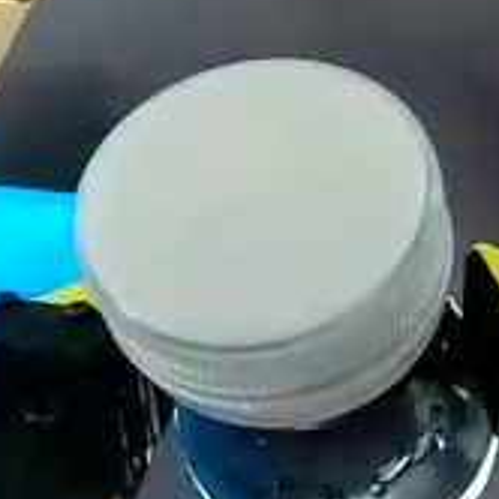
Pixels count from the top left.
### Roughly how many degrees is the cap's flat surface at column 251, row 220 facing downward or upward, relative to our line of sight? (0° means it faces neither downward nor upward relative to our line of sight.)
25 deg up

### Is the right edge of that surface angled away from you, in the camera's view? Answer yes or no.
no

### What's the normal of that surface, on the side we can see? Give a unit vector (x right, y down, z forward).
x=-0.20, y=-0.38, z=-0.90

